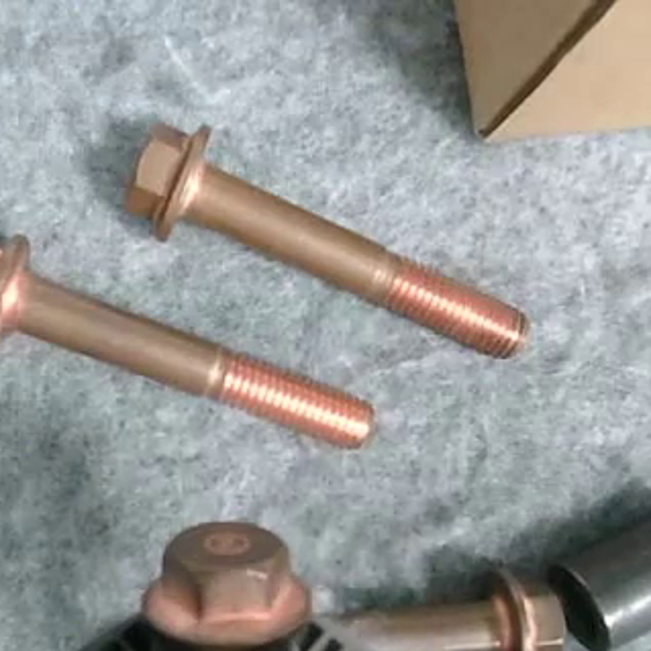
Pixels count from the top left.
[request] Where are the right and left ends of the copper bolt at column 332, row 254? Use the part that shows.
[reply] column 526, row 343 and column 137, row 164
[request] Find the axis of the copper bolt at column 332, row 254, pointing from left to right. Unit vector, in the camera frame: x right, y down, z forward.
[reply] (0.89, 0.40, 0.22)
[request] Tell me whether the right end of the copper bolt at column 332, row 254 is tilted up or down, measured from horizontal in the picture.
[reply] Down
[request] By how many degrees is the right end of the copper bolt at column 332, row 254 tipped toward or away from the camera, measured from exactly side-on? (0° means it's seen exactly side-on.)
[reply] Away by 12°
